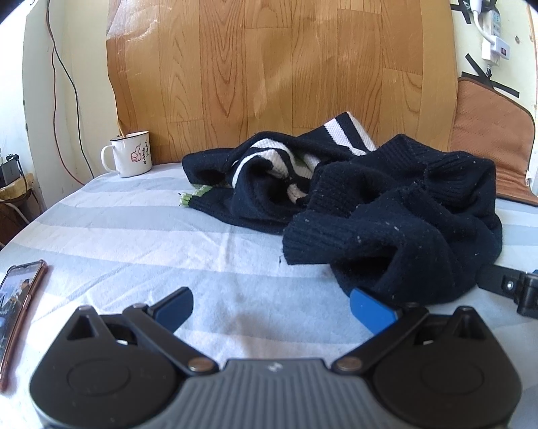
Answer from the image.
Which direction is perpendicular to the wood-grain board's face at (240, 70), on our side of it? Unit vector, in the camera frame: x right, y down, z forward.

x=-0.05, y=0.50, z=-0.87

